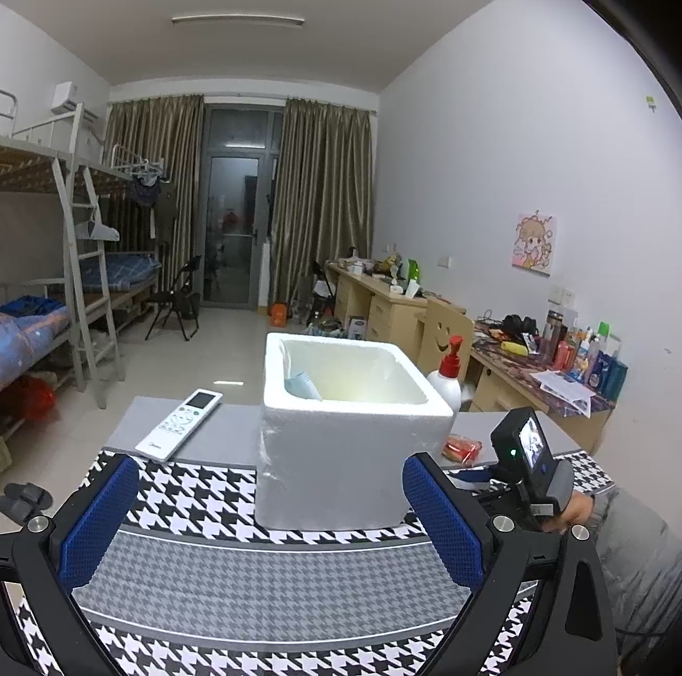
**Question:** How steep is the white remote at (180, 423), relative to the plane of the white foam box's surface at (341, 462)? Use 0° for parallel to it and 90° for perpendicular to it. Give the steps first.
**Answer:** Ends: lower (144, 459); upper (216, 387)
Axis, upper to lower (right, down, forward): [-0.09, 0.29, -0.95]
Other normal: [0.21, 0.34, -0.92]
Result: 73 deg.

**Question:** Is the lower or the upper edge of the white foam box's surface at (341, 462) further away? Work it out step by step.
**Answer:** Normal (right, down, forward): [0.21, 0.34, -0.92]
Result: Lower.

